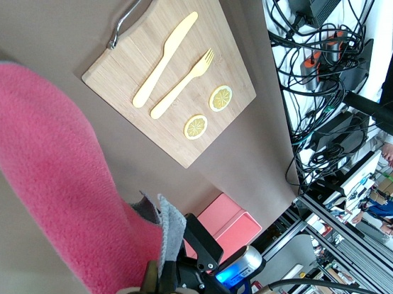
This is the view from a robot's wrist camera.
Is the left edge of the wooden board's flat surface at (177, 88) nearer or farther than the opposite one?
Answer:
Nearer
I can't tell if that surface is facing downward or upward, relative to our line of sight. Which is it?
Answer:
Down
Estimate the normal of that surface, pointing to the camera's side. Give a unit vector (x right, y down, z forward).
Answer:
x=0.59, y=0.54, z=-0.60
